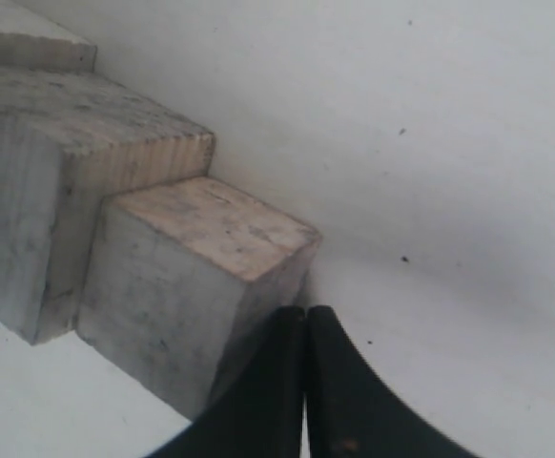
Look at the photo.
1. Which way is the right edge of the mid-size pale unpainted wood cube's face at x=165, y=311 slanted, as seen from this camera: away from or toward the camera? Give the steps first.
Normal (right, down, forward): (-0.47, 0.22, -0.86)
Result: Toward.
